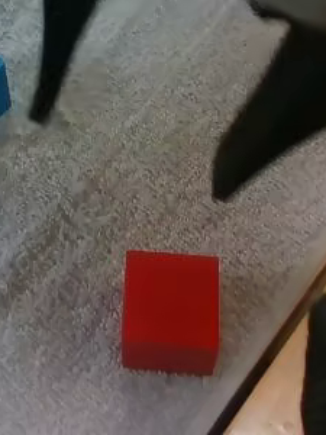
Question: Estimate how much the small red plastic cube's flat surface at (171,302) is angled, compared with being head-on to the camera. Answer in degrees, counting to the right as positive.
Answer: -3

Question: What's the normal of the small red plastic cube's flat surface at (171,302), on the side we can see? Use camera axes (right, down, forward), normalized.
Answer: x=-0.07, y=-0.17, z=-0.98

